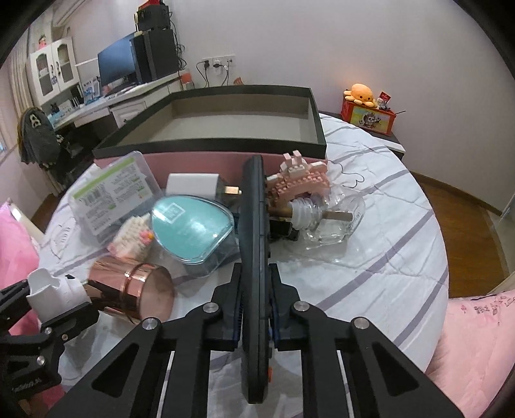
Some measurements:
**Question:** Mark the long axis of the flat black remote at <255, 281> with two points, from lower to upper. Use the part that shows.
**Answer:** <256, 403> and <253, 155>

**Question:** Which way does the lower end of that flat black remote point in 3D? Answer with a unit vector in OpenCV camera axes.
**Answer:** [0.02, 0.76, -0.65]

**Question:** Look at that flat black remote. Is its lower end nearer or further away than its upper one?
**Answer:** Nearer

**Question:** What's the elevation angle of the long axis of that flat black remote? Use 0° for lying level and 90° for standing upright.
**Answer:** 2 degrees

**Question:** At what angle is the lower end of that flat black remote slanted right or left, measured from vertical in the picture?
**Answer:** Right by 1 degree

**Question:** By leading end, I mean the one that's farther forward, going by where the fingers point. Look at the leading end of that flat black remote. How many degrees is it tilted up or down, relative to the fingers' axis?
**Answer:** Up by 38 degrees

